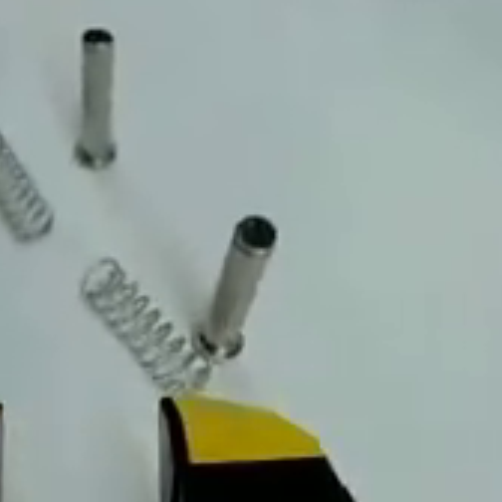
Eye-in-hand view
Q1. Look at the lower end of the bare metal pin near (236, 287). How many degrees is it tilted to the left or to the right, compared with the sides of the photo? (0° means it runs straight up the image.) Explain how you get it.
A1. Ends: lower (211, 358); upper (260, 216)
Result: to the left by 19°

